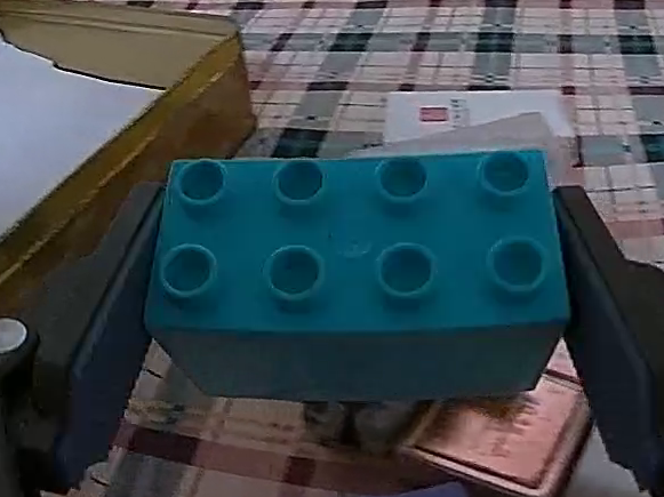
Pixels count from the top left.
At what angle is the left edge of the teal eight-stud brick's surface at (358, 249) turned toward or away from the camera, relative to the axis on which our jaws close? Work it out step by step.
Normal (right, down, forward): x=-0.10, y=-0.44, z=-0.89
Line between the fingertips: x=1.00, y=0.01, z=-0.03
Result: 5 degrees away.
